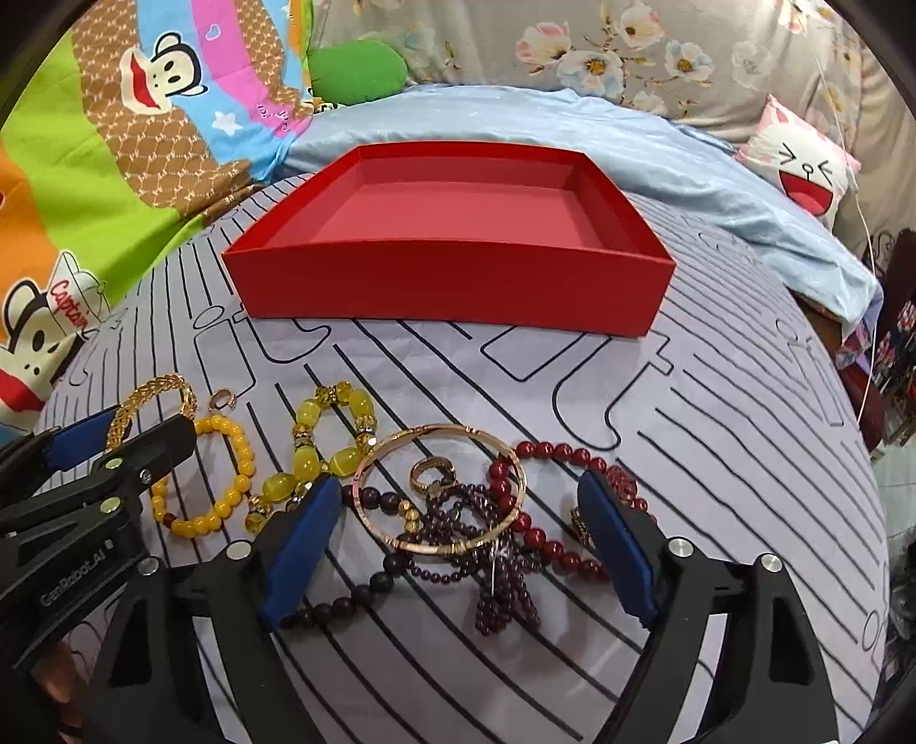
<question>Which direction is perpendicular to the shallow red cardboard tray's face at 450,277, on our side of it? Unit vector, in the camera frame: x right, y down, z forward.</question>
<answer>x=-0.09, y=0.77, z=-0.63</answer>
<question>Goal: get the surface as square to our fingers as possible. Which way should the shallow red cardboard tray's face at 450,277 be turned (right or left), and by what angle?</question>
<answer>Turn it right by 6°</answer>
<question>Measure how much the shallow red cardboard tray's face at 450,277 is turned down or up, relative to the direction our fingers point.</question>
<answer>Down by 38°</answer>
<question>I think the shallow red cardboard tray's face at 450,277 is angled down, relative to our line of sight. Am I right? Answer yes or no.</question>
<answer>Yes</answer>
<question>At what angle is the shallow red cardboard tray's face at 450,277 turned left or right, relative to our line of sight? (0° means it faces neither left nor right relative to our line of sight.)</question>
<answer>Left by 7°</answer>
